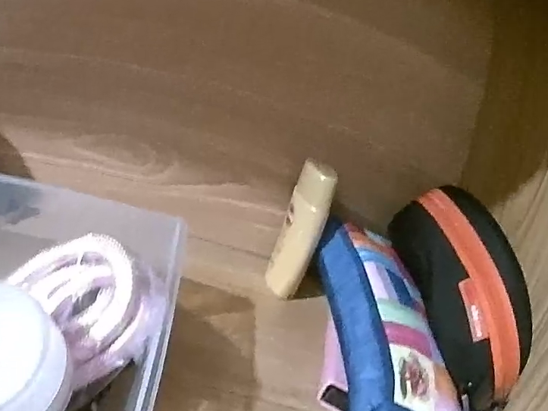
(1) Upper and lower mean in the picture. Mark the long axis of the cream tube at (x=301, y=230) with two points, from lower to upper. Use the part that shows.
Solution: (x=275, y=296) and (x=323, y=163)
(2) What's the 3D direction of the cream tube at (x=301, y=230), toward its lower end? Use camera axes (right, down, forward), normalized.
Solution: [-0.32, 0.87, 0.38]
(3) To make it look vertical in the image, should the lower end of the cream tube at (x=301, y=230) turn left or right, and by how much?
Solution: Turn it 20° right.
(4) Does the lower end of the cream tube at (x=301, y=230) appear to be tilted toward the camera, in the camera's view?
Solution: No.
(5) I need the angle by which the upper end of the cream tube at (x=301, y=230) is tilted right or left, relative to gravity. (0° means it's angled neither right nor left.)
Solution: 1° left.
